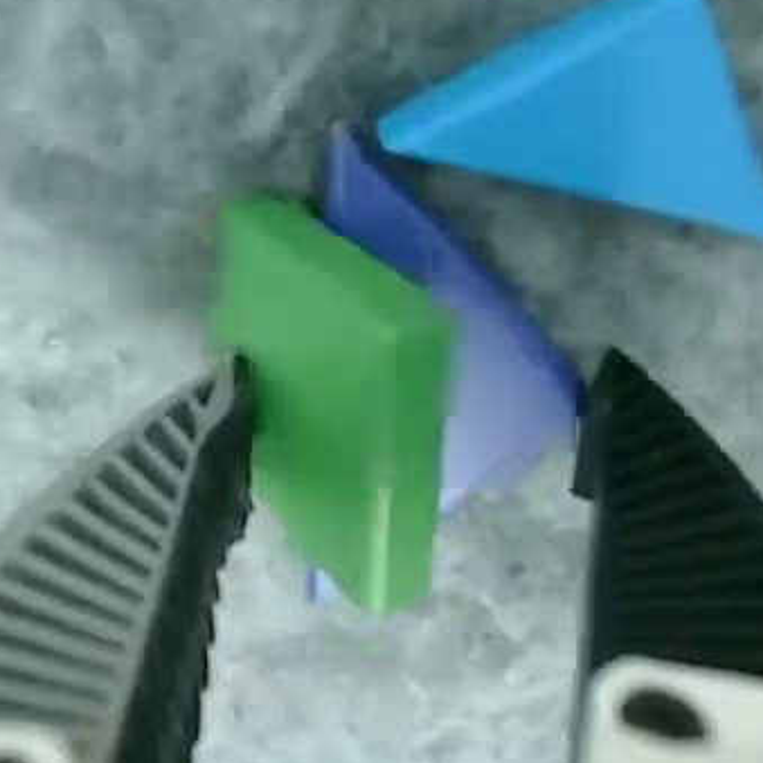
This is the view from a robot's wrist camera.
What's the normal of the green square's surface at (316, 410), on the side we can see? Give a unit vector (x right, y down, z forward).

x=-0.77, y=0.30, z=-0.57

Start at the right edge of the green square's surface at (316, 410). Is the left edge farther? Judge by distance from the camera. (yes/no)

Yes

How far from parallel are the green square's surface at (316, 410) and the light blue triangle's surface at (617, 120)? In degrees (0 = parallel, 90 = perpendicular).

53°

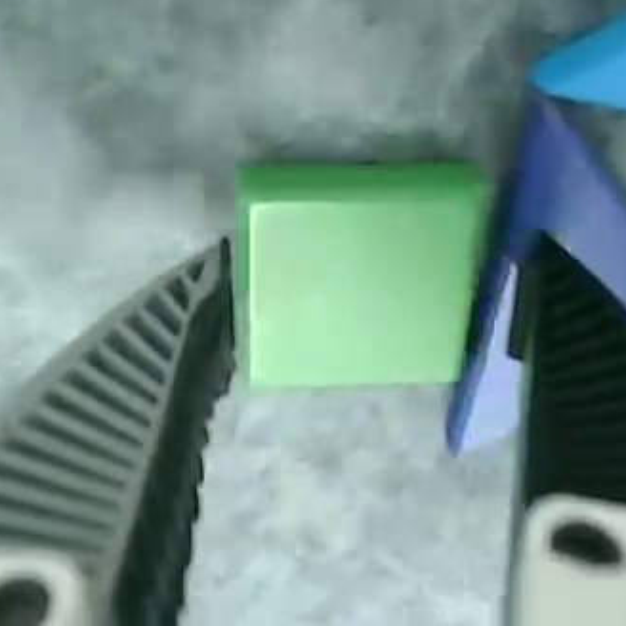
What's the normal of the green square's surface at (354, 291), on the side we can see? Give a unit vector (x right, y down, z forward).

x=0.10, y=0.59, z=-0.80

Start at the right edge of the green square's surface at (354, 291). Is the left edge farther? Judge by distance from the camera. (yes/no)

No

